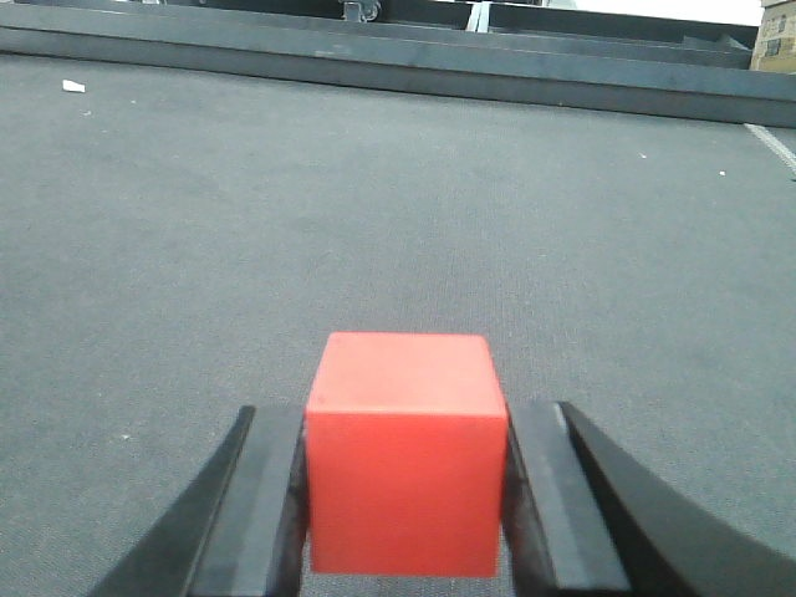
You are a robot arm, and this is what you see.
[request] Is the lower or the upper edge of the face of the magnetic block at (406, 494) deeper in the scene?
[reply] the lower edge
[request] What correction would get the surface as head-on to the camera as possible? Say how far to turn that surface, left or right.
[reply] turn it 2 deg left
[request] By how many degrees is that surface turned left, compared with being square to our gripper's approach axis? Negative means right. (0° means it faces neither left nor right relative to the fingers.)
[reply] 0
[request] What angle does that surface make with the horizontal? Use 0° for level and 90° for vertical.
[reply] 76 deg
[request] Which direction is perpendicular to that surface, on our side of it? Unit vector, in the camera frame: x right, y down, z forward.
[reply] x=0.02, y=0.37, z=-0.93
